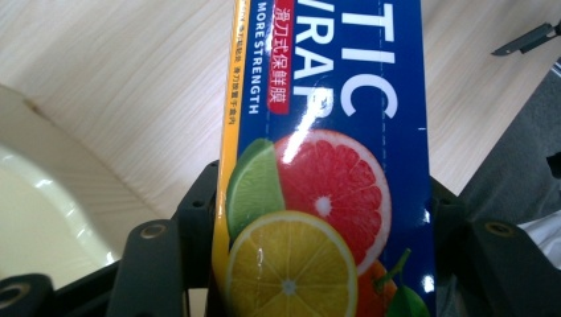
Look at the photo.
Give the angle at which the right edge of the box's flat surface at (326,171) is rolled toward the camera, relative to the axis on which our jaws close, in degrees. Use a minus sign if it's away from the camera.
-3

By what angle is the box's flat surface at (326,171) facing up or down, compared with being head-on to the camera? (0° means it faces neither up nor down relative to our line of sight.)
9° up

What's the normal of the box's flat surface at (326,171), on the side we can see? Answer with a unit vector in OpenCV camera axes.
[0.05, -0.20, -0.98]

